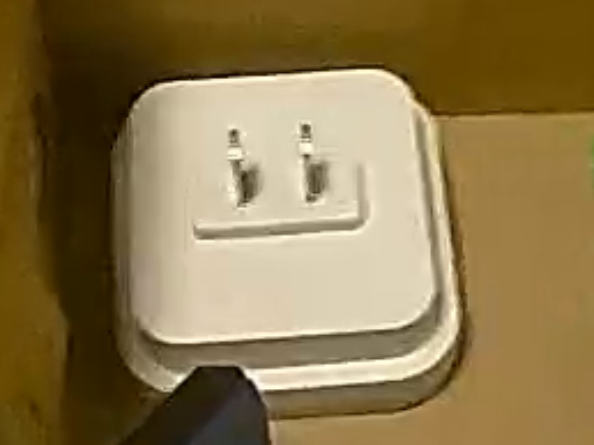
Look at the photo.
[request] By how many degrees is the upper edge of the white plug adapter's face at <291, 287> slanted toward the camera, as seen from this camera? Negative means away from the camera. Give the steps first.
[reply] Normal (right, down, forward): [0.00, -0.39, -0.92]
Result: -21
